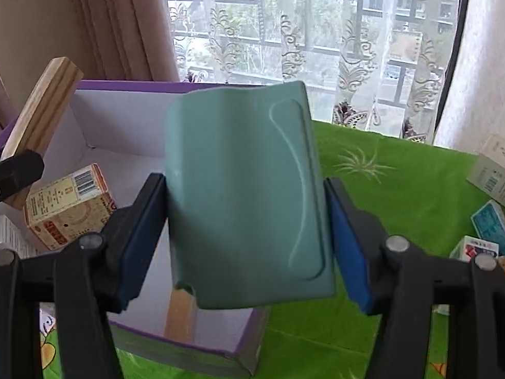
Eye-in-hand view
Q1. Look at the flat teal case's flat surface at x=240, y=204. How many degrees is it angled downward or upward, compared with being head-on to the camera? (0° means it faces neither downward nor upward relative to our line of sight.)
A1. Up by 4°.

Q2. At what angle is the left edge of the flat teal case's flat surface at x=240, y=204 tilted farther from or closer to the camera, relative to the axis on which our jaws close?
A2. Farther by 4°.

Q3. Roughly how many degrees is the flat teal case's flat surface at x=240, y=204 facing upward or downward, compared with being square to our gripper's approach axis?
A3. Up by 37°.

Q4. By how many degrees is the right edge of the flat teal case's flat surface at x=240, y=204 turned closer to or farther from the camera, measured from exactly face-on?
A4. Closer by 5°.

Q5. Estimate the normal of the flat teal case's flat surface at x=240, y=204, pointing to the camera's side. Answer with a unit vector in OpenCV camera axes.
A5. [-0.04, -0.12, -0.99]

